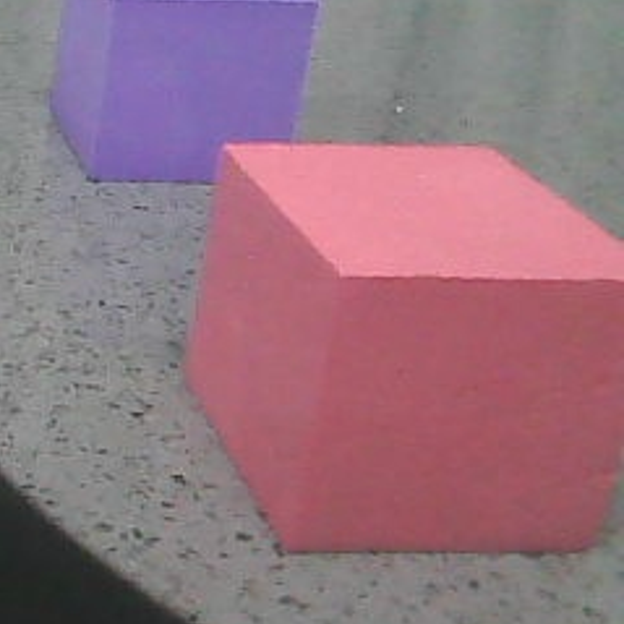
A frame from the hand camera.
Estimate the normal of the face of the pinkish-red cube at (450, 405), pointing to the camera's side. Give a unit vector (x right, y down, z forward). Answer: (0.35, 0.50, -0.79)
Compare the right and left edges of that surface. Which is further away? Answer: Right
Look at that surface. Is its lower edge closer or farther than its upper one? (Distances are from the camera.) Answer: Farther
